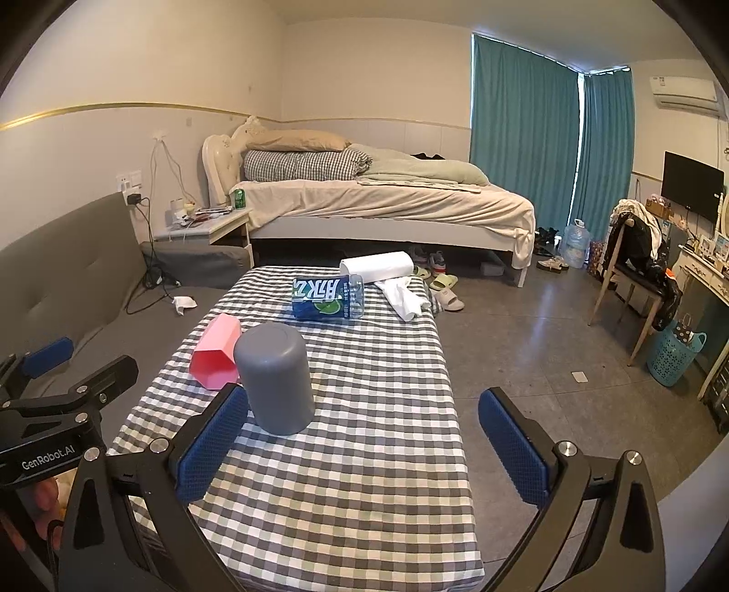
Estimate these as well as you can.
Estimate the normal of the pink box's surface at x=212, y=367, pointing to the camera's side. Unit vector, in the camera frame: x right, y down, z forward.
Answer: (0.30, 0.45, -0.84)
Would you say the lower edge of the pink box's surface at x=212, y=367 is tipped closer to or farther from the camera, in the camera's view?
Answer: farther
